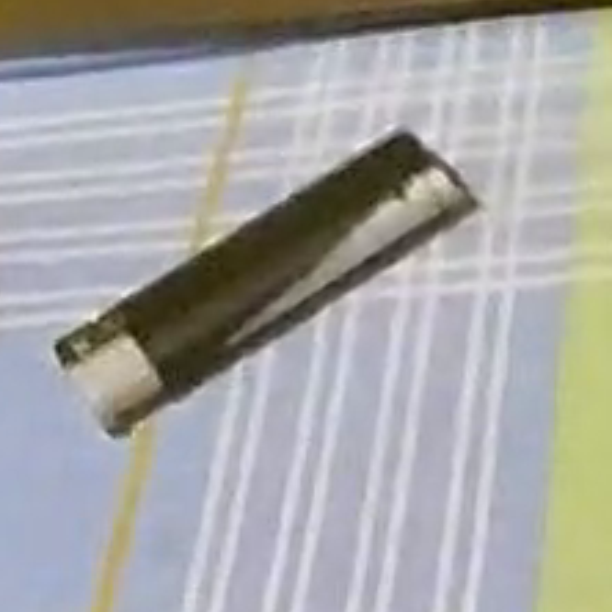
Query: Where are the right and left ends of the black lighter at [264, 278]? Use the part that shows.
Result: [450, 156] and [77, 400]
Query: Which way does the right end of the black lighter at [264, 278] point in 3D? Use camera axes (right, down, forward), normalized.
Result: x=0.82, y=-0.54, z=0.16
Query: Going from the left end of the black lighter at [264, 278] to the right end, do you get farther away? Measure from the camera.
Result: yes
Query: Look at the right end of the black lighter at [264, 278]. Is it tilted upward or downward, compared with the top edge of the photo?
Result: up
